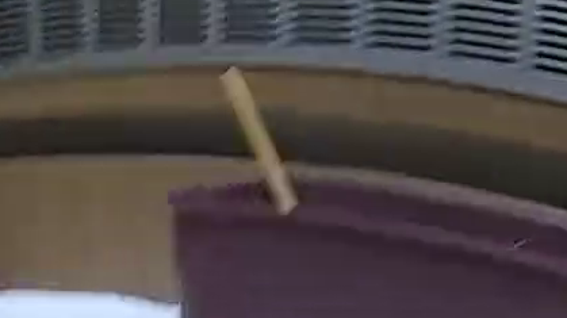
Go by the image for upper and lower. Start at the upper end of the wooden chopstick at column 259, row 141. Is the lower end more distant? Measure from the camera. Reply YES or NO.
NO

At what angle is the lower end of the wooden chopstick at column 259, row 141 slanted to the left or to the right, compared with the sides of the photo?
24° to the right

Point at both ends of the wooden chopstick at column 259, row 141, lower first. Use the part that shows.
column 291, row 213 and column 226, row 70

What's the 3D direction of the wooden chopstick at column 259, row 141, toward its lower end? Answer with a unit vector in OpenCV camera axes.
x=0.29, y=0.73, z=-0.62

